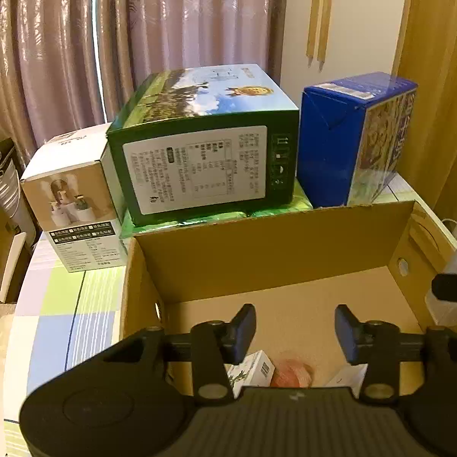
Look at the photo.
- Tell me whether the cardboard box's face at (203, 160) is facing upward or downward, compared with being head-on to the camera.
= downward
